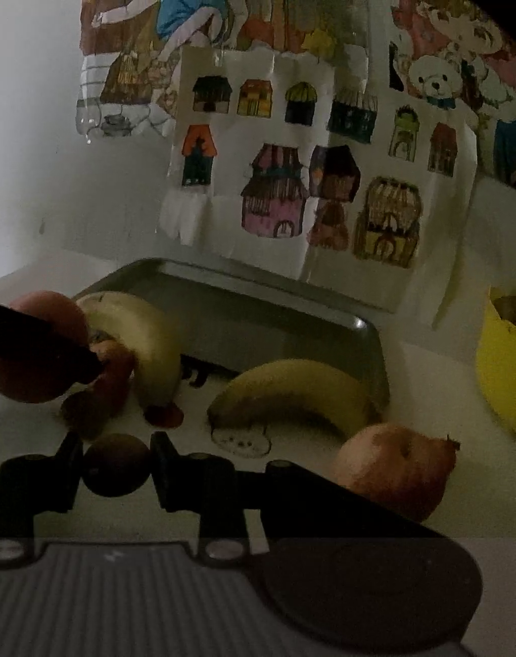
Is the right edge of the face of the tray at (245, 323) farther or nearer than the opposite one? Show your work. Normal (right, down, forward): (0.24, -0.87, -0.44)
Result: farther
